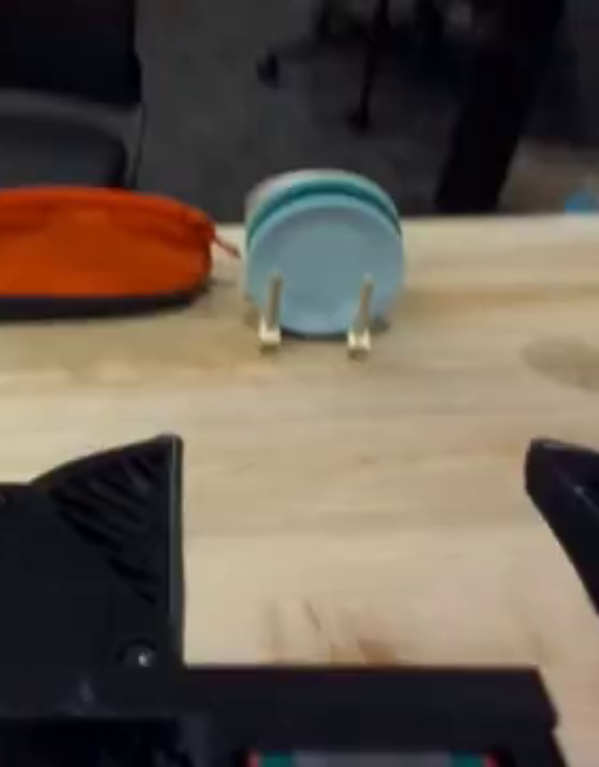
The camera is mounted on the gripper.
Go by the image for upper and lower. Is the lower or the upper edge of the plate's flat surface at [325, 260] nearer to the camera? The upper edge.
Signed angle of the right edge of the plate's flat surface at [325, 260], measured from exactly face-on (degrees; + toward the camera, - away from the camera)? -5
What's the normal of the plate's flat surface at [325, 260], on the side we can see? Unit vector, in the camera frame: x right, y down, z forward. x=0.04, y=0.64, z=-0.77
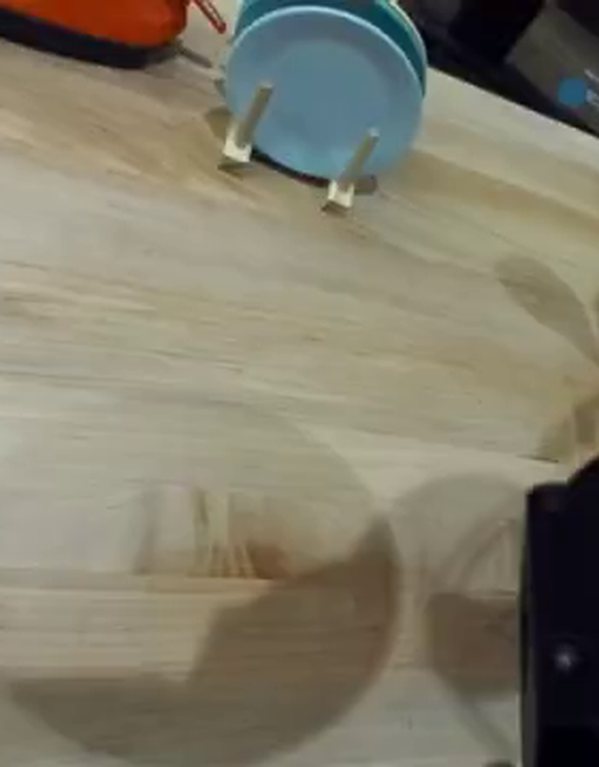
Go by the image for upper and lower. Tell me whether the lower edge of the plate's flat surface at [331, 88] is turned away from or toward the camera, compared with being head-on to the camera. Away from the camera.
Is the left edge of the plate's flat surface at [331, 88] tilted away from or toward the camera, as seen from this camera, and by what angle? Away from the camera by 7°.
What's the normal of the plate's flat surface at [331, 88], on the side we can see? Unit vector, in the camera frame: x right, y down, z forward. x=-0.09, y=0.82, z=-0.56
